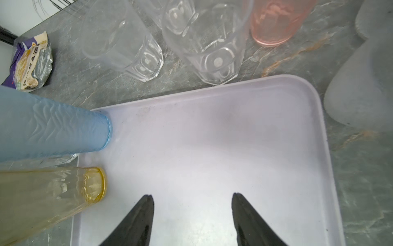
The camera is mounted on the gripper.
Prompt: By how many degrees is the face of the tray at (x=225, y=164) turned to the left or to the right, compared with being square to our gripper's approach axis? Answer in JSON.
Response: {"direction": "left", "degrees": 25}

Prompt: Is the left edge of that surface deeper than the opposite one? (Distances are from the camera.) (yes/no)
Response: yes

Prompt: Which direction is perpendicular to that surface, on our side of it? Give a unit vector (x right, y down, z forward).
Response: (-0.33, -0.13, -0.93)

